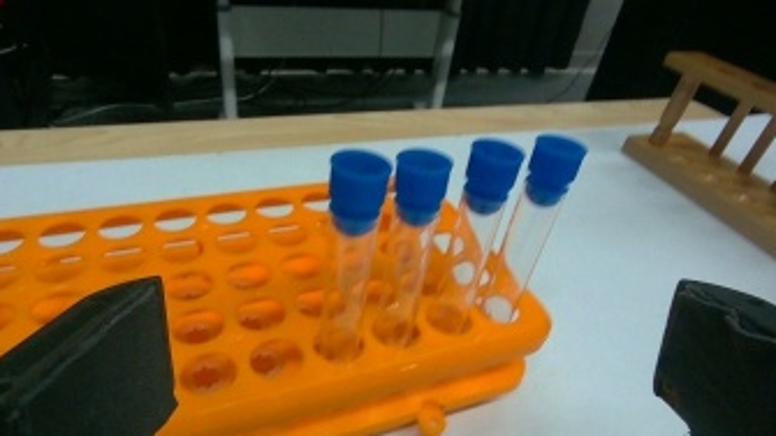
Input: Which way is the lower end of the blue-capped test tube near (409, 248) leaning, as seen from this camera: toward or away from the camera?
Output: away
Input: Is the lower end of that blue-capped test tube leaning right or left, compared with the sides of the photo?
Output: left
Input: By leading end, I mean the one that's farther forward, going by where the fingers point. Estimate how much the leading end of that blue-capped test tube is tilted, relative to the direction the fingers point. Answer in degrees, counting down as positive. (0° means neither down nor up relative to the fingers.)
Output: 65
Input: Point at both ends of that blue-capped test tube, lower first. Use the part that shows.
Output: (391, 345) and (429, 149)
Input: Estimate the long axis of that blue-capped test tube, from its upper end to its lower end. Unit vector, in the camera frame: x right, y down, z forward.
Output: x=-0.12, y=0.81, z=0.57
